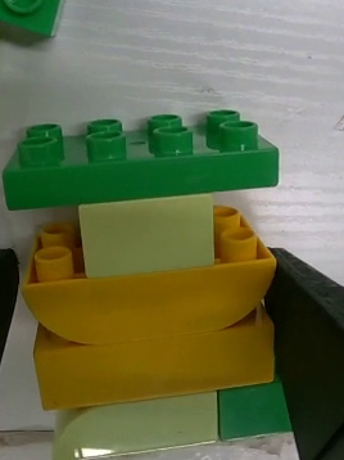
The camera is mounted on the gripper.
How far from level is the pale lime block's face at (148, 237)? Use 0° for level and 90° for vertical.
2°

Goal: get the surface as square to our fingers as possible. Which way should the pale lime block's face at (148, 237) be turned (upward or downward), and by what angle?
turn it down by 34°

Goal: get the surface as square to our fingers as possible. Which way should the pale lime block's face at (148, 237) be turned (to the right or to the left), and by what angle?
turn it left by 7°

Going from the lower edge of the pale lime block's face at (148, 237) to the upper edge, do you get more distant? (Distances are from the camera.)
no

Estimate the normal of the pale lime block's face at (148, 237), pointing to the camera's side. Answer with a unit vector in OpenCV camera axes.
x=0.14, y=0.34, z=-0.93

